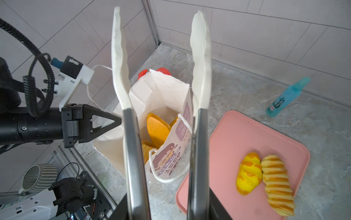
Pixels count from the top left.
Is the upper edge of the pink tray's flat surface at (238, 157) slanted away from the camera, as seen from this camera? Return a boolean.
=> true
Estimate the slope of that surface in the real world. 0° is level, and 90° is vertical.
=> 0 degrees
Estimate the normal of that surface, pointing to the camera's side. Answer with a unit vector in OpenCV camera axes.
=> (-0.18, -0.46, -0.87)
